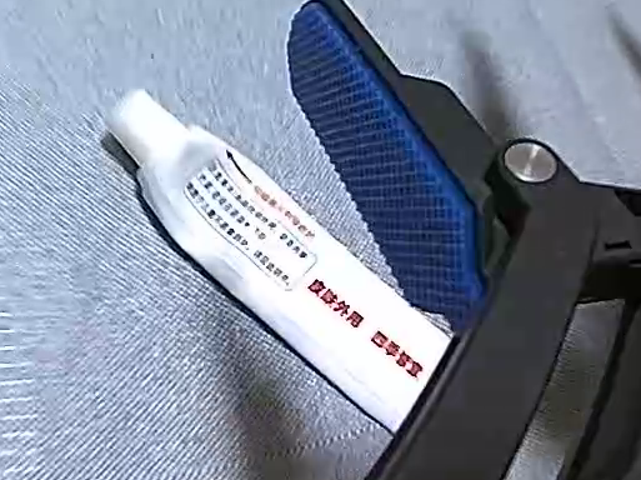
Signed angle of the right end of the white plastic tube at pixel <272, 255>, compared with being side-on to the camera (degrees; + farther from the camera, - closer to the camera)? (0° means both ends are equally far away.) 5
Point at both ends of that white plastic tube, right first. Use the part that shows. <429, 396> and <116, 103>
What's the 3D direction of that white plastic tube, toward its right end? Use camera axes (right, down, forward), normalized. x=0.72, y=0.69, z=0.11
